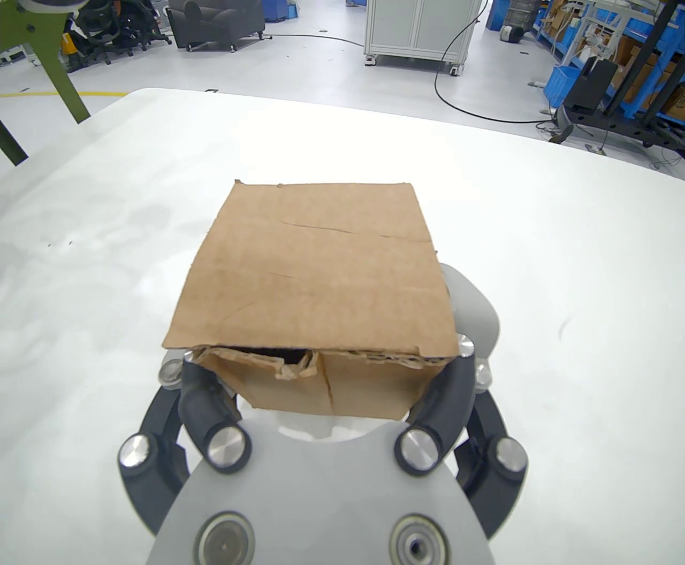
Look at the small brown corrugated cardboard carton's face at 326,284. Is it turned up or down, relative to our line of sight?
up
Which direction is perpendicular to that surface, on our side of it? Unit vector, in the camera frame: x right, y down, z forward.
[0.02, -0.53, -0.84]
